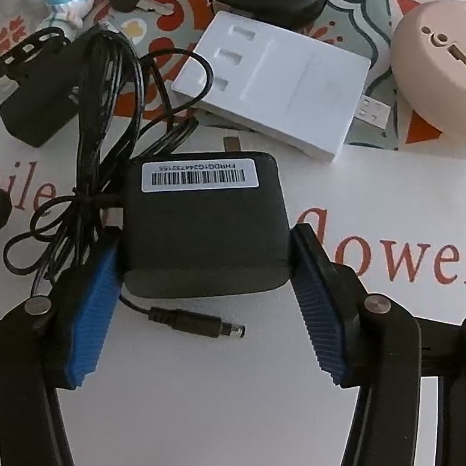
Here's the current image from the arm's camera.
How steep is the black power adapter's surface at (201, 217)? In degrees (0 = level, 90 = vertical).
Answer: 13°
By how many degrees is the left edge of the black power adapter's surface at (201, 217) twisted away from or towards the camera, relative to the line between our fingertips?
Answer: Away by 1°
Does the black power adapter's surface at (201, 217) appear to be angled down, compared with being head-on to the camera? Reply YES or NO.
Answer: NO
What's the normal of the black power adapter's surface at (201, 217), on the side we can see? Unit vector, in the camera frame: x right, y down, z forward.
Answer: (0.05, -0.32, -0.95)
